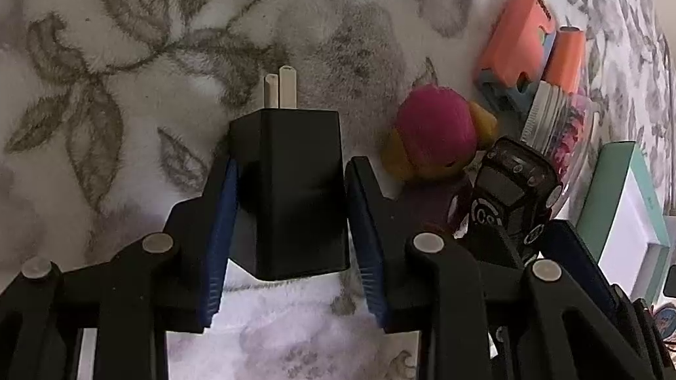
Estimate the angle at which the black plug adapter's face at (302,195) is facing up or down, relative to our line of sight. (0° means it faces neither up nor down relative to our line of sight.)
Up by 2°.
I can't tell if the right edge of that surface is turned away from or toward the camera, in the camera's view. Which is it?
Away from the camera.
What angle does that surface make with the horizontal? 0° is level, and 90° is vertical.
10°.
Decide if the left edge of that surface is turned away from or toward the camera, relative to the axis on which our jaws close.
Toward the camera.
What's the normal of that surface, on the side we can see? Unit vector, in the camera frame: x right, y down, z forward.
x=0.46, y=-0.04, z=-0.89
